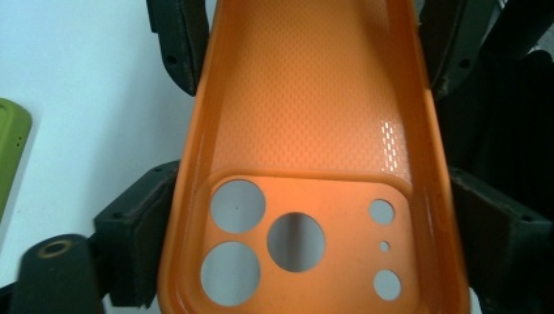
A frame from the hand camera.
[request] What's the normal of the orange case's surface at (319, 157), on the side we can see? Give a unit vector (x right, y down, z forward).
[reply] x=-0.01, y=-0.39, z=-0.92
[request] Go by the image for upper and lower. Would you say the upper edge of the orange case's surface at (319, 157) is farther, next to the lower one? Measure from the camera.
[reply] yes
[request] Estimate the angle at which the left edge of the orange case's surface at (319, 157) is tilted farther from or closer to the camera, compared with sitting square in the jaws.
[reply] farther from the camera by 1 degree
